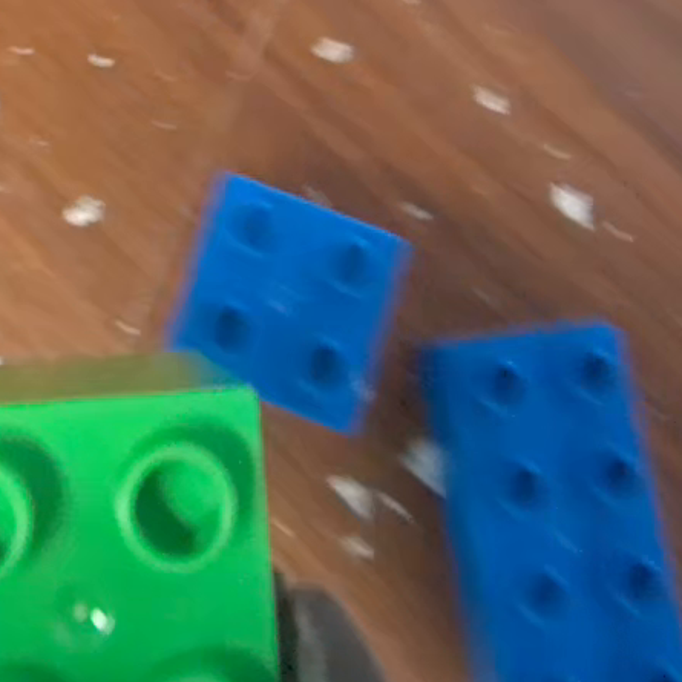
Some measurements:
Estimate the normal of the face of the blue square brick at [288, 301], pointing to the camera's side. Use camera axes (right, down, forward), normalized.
[0.18, -0.04, -0.98]
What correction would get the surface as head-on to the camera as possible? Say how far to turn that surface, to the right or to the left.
Turn it to the left by 8 degrees
